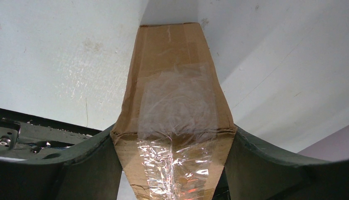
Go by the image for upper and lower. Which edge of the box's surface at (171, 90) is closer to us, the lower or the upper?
Lower.
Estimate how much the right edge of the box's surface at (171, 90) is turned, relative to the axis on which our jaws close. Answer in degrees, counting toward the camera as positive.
-1
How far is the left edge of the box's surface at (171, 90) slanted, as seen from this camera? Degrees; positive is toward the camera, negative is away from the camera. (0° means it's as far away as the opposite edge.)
0
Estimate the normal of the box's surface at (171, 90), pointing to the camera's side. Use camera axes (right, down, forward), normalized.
x=0.01, y=-0.71, z=-0.70
